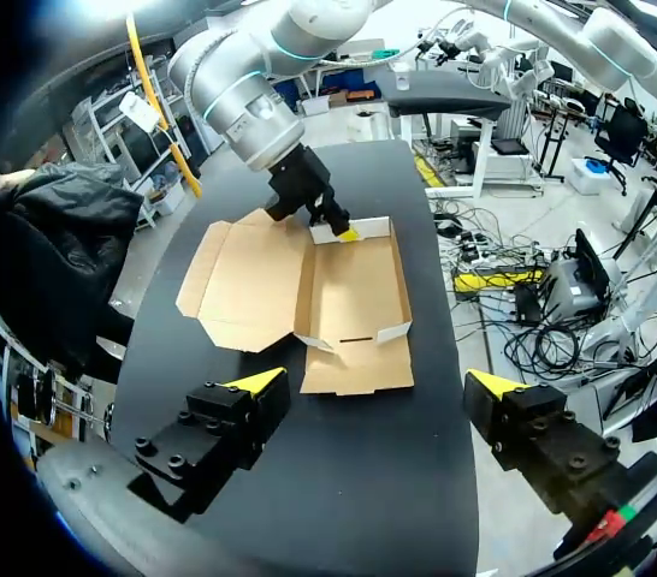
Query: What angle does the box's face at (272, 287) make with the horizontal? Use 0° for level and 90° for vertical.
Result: 18 degrees
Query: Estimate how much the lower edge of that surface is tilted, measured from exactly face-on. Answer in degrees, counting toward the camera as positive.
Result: 34
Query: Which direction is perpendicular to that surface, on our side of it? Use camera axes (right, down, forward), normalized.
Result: (0.07, -0.55, -0.83)
